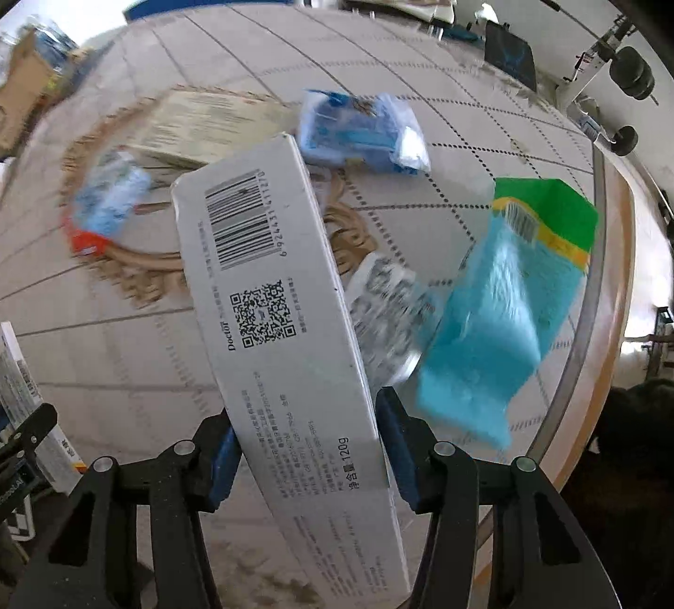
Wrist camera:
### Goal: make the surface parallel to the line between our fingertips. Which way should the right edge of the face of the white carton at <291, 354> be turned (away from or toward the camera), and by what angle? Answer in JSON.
{"turn": "away", "degrees": 5}

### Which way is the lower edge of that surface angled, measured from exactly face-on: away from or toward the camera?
away

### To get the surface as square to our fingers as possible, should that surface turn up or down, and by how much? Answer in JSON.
{"turn": "down", "degrees": 8}

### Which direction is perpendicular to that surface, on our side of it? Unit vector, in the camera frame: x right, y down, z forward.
(0.00, 0.07, -1.00)

